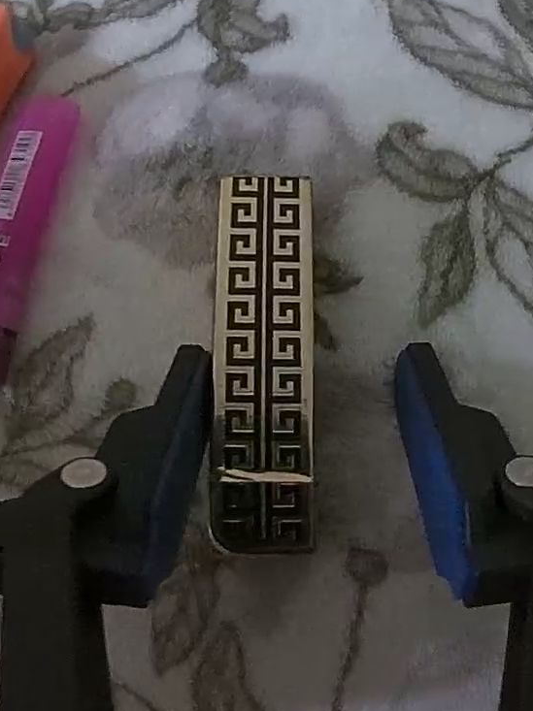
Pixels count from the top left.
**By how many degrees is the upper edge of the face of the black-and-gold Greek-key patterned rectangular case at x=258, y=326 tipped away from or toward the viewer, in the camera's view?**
17° away from the viewer.

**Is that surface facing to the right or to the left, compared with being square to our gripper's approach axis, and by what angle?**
2° to the right.

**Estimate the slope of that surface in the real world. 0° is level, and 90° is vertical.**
10°.

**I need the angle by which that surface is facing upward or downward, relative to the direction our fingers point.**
44° upward.

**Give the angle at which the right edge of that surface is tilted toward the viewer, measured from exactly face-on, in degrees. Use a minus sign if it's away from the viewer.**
2

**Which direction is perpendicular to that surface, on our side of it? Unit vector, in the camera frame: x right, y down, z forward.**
[-0.03, -0.25, -0.97]

